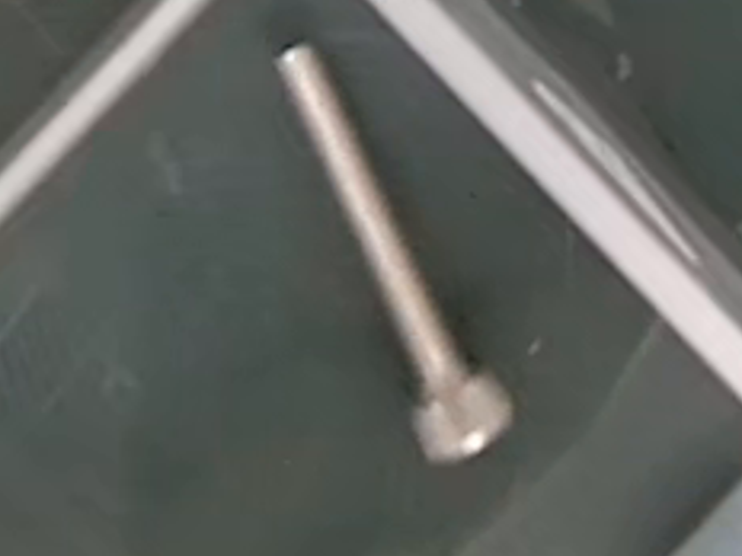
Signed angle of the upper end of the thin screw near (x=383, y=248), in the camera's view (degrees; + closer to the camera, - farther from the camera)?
4
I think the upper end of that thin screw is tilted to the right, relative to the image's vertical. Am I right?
No
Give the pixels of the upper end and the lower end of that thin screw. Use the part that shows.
(x=291, y=46) and (x=477, y=453)
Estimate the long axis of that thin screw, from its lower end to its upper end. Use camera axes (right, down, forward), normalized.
[-0.44, -0.89, -0.08]
